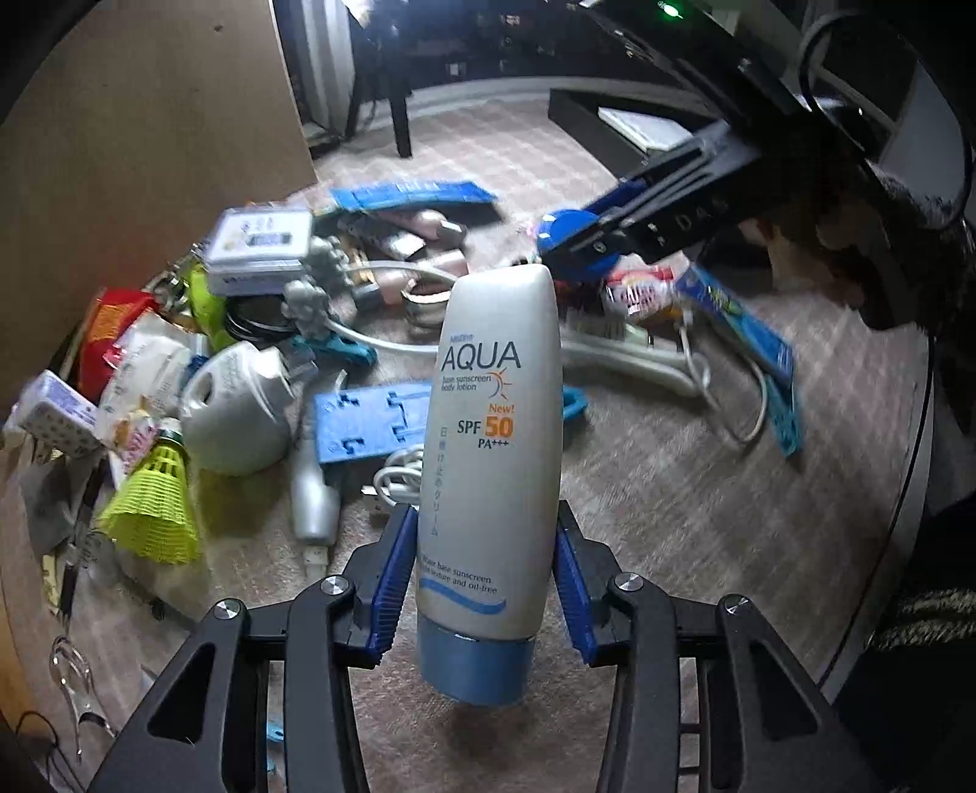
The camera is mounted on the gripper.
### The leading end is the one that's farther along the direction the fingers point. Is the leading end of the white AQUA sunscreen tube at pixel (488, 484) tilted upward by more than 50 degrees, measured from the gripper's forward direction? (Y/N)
Y

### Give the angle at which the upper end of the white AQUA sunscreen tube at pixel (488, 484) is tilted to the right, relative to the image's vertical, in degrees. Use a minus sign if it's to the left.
3

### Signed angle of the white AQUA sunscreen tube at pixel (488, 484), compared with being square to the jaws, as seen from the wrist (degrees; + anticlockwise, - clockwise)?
-3

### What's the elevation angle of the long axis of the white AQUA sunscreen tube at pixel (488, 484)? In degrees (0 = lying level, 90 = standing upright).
17 degrees

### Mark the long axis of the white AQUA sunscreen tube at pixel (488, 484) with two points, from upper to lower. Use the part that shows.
(500, 261) and (474, 705)

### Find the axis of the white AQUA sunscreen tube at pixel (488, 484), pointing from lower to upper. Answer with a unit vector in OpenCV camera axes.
x=0.06, y=-0.98, z=0.20

